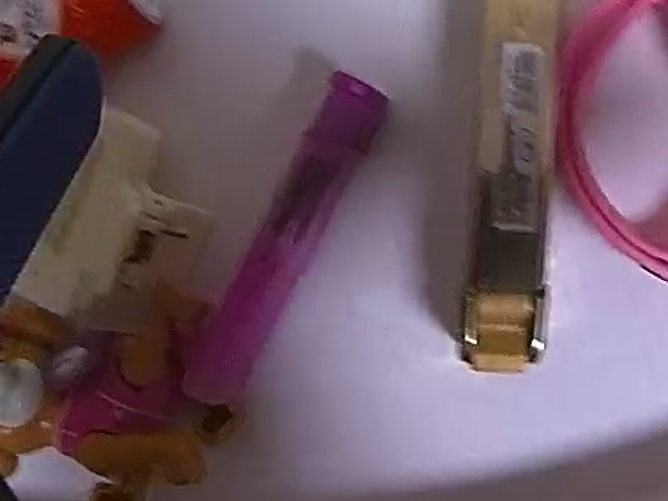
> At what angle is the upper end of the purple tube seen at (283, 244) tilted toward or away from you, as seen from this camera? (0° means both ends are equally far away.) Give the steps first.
Ends: upper (366, 82); lower (197, 402)
Axis, lower to upper (right, down, forward): x=0.44, y=-0.89, z=-0.11
Result: Toward by 8 deg.
